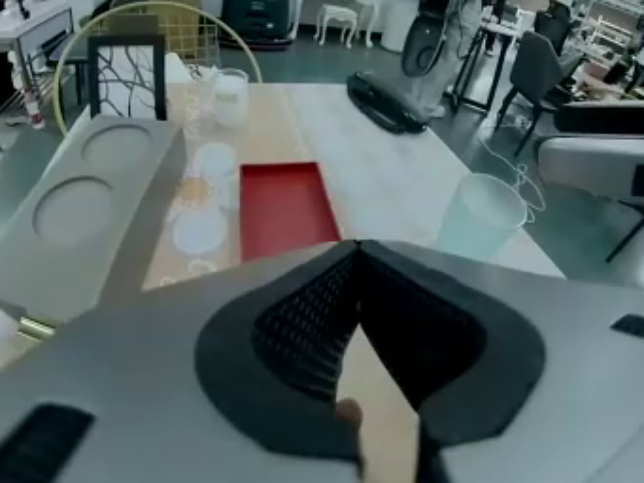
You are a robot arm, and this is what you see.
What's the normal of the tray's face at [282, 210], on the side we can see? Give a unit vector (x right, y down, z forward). x=0.12, y=-0.52, z=-0.84
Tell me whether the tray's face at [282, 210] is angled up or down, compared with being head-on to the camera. up
